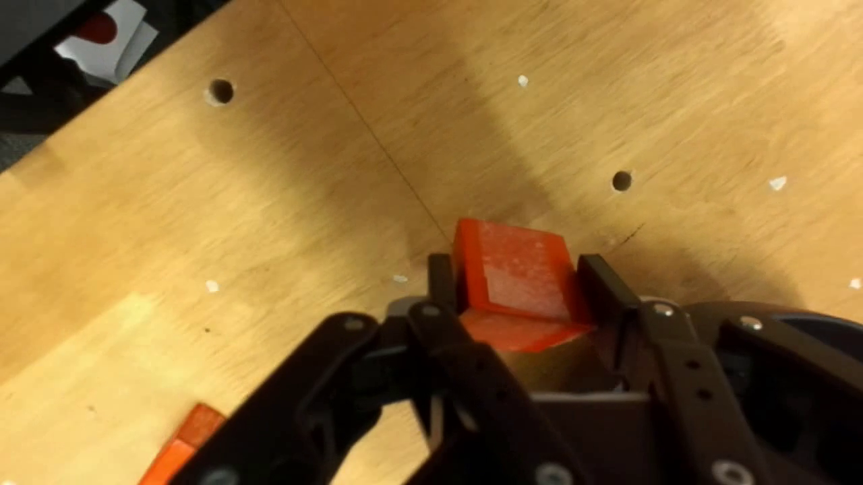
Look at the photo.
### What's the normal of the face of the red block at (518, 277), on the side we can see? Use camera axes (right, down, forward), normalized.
[0.19, -0.73, -0.66]

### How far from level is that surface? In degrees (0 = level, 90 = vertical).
62 degrees

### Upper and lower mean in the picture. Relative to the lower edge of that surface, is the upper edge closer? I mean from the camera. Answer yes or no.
no

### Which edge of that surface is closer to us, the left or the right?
the left edge

